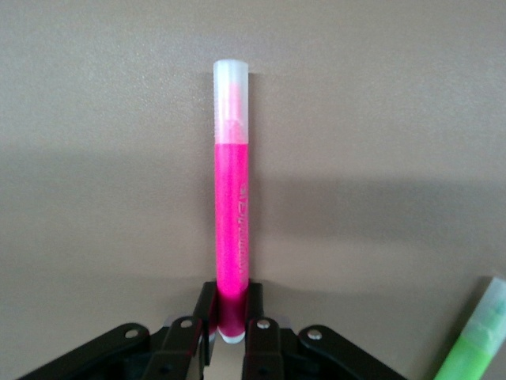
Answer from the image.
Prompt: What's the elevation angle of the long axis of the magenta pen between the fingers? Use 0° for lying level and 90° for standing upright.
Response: 2 degrees.

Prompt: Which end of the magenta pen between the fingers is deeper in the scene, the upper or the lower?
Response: Lower.

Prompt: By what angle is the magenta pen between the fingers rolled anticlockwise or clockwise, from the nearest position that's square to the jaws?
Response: 1 degree clockwise.

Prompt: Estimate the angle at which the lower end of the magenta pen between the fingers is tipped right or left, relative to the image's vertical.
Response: 0 degrees.

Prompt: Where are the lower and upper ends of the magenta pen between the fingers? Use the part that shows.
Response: (231, 342) and (231, 59)

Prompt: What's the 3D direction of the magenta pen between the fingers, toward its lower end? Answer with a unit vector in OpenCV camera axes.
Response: x=-0.01, y=0.99, z=0.13

